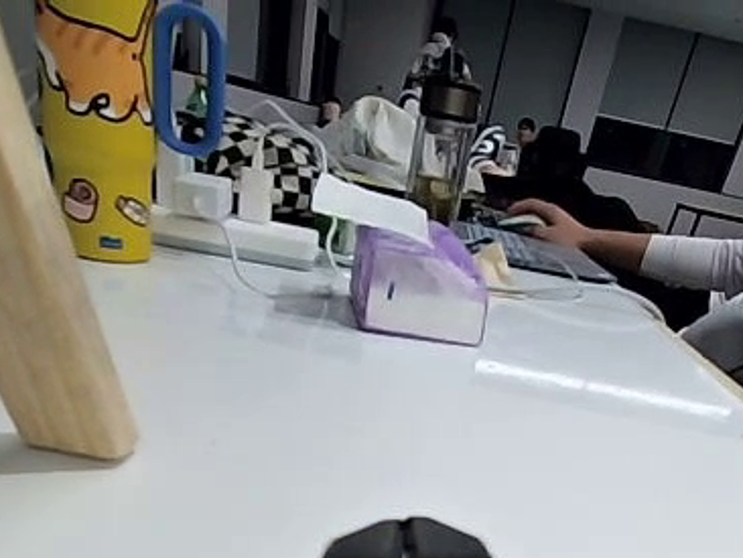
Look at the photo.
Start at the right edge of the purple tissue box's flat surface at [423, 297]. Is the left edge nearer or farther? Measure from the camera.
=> Nearer
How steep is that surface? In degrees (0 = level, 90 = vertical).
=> 85°
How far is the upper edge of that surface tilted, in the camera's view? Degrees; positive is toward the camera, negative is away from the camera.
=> 8
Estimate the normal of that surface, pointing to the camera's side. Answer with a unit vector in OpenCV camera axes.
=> x=0.10, y=0.11, z=-0.99
